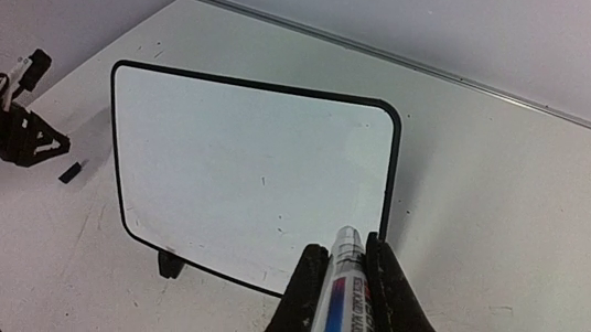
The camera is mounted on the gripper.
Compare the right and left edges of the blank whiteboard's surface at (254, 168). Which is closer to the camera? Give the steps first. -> Normal (right, down, forward): x=-0.37, y=0.33, z=-0.87
Result: the right edge
